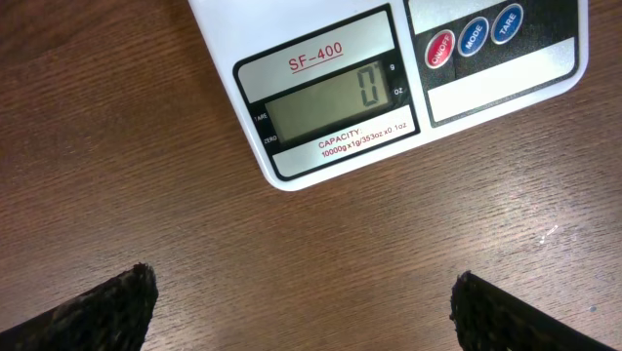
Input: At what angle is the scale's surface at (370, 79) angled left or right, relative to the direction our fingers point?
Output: 4° right
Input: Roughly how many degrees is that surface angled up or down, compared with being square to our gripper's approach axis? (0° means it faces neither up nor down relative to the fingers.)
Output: 6° up
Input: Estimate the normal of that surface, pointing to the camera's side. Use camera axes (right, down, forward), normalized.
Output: (0.06, 0.34, -0.94)
